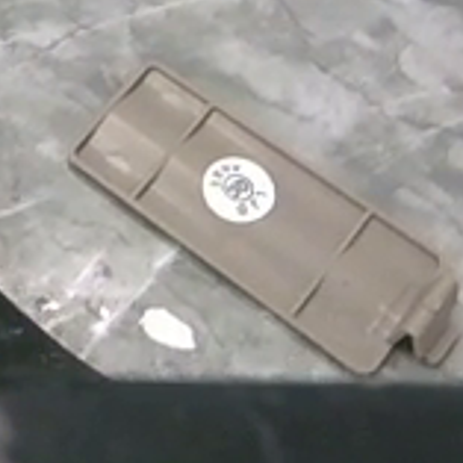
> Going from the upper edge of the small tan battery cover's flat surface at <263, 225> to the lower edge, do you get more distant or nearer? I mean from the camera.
nearer
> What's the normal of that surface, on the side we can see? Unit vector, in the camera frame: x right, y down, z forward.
[0.14, -0.38, -0.91]
